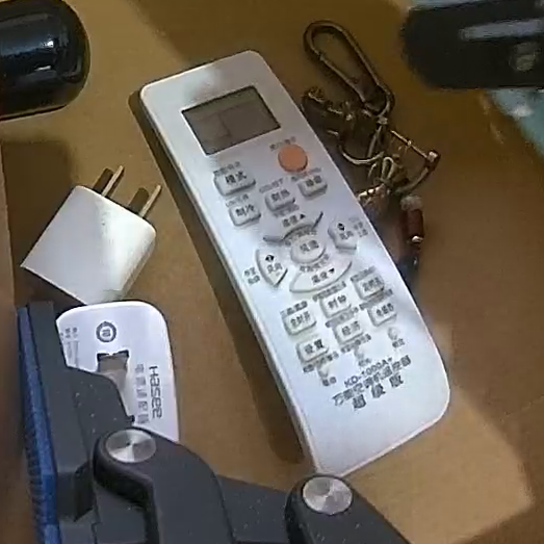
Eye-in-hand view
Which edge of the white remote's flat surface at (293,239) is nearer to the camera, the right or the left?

the left edge

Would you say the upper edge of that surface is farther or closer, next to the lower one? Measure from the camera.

farther

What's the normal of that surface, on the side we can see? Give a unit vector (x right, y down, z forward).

x=0.20, y=-0.38, z=-0.91

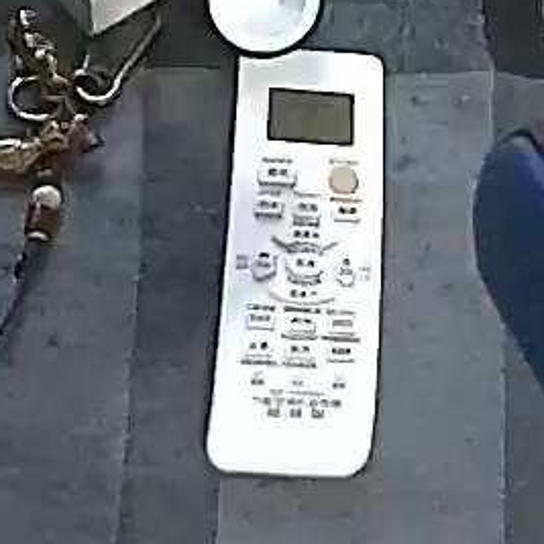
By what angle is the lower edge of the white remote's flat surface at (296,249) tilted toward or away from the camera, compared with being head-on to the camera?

18 deg toward the camera

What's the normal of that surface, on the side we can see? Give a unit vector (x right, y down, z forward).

x=0.19, y=-0.29, z=-0.94

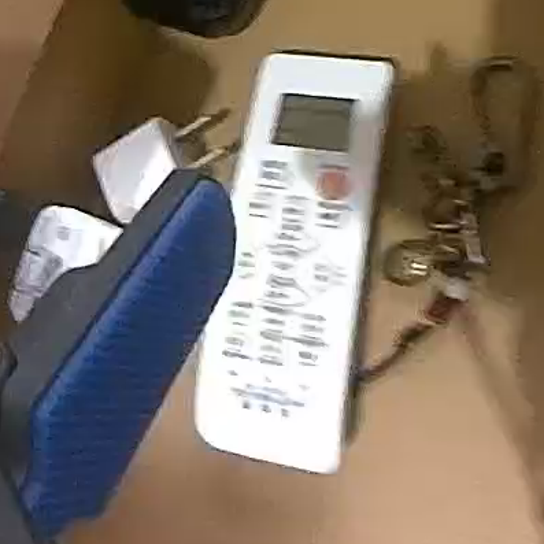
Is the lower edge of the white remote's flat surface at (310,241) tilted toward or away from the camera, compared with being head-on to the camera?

toward the camera

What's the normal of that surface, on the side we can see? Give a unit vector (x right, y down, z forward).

x=-0.39, y=-0.20, z=-0.90

